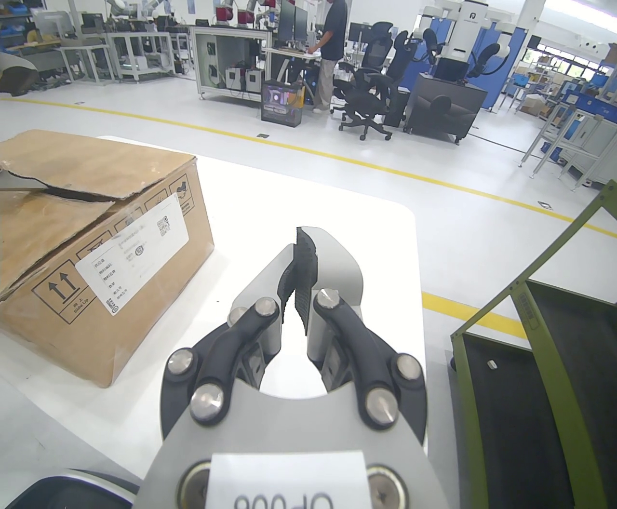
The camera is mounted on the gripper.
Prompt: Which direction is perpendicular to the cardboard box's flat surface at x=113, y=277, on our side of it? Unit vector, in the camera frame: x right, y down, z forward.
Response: x=0.96, y=0.25, z=-0.11

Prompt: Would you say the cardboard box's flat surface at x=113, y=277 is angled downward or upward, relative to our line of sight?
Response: down

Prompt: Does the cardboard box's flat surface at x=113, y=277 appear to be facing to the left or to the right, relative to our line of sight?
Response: right

